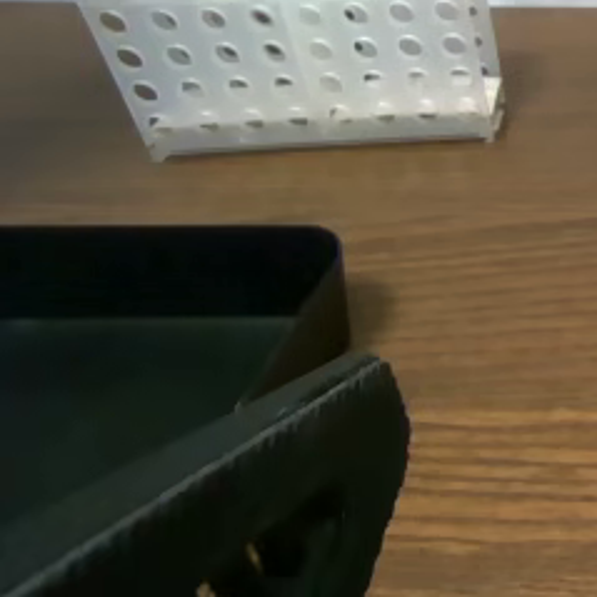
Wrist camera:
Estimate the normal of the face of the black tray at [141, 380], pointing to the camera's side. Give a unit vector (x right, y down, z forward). [-0.29, -0.74, -0.61]
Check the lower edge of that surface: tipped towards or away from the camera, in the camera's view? Towards
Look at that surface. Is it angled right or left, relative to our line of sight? Left
